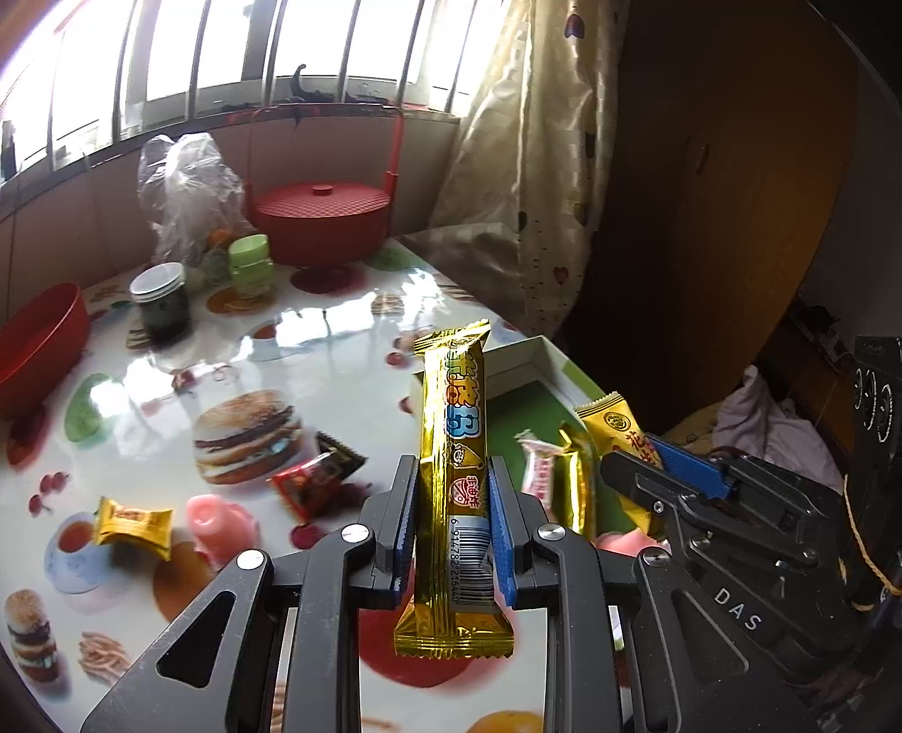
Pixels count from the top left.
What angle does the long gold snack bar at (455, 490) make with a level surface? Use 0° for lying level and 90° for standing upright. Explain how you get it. Ends: upper (454, 320); lower (455, 658)
Axis, lower to upper (right, down, forward): [0.00, -0.81, 0.58]
Up: [0.18, -0.73, -0.66]
Result: 12 degrees
